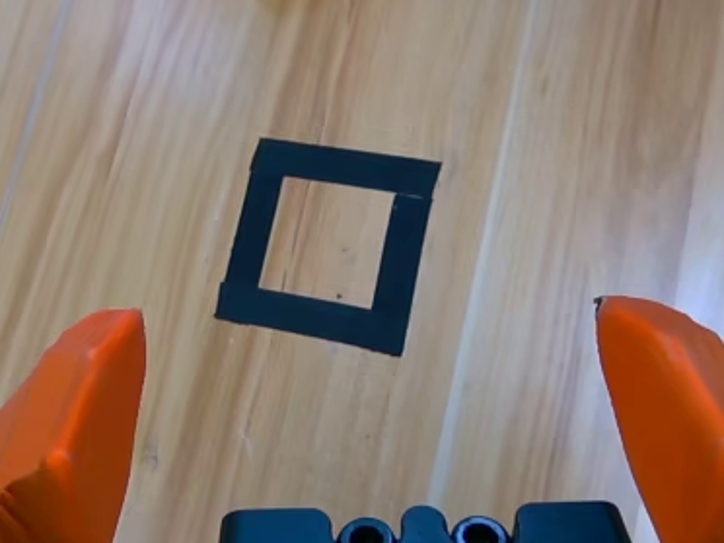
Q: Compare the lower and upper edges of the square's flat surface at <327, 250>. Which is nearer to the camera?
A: The lower edge
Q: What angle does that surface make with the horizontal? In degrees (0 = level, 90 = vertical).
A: 0 deg
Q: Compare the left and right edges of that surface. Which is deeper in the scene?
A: The left edge
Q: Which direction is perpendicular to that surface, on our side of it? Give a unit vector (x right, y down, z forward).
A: [-0.23, -0.22, -0.95]
